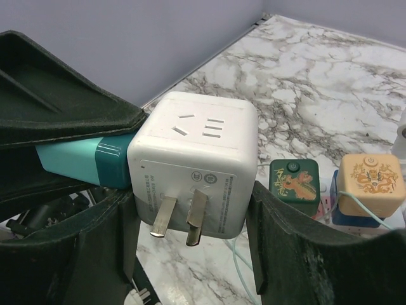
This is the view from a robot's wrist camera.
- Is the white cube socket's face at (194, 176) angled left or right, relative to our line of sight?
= left
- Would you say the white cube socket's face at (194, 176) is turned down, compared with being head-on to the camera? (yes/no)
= yes
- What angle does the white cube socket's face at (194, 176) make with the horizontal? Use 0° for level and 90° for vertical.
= 66°
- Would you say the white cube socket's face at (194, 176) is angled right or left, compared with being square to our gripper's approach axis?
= left
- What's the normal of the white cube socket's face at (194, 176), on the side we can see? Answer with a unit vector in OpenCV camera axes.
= x=-0.16, y=0.52, z=-0.84
